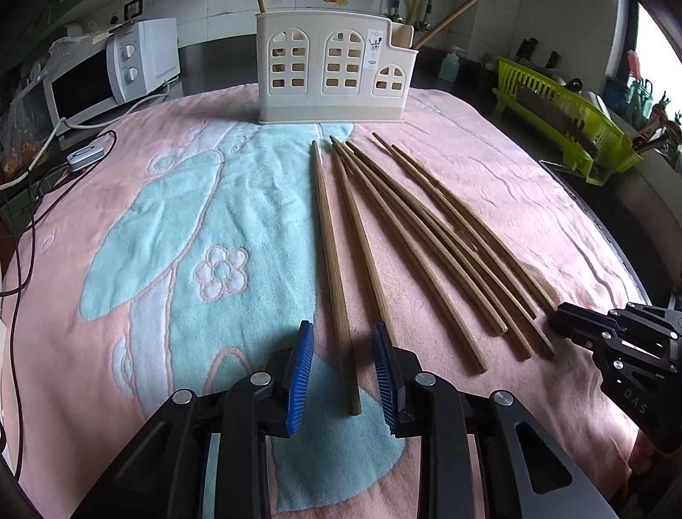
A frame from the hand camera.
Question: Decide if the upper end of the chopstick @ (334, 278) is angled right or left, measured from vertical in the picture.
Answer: left

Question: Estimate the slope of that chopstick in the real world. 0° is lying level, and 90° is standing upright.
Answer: 1 degree

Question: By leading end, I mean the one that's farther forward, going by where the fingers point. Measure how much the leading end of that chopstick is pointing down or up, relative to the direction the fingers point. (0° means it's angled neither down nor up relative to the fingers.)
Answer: 39 degrees up

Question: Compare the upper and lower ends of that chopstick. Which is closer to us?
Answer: the lower end

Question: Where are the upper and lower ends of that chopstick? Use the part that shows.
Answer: (314, 141) and (355, 415)

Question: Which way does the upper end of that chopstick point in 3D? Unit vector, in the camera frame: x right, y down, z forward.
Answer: (-0.14, -0.80, 0.59)

